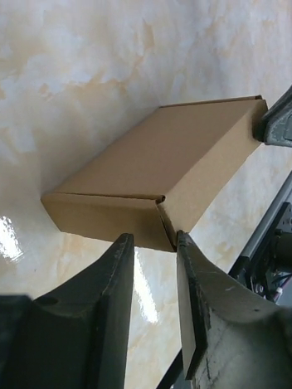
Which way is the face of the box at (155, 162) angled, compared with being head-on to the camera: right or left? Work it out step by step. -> Normal (right, down, forward): [-0.31, -0.84, -0.45]
Result: Left.
